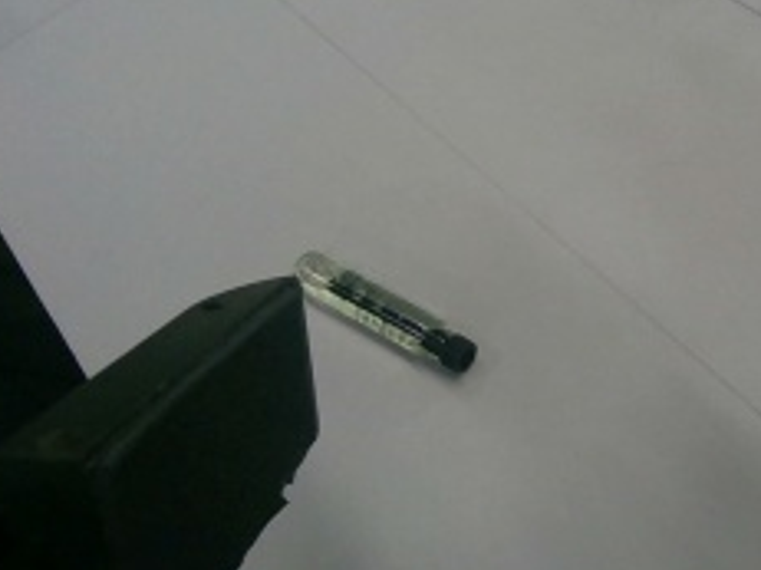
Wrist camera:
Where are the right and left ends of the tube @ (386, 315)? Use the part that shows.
(473, 363) and (296, 264)
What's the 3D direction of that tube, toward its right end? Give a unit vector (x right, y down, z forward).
(0.69, 0.39, -0.61)
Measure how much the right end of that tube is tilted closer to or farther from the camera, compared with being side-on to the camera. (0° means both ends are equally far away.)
Closer to the camera by 37 degrees
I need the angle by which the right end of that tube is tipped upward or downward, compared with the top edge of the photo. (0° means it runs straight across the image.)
Downward by 29 degrees
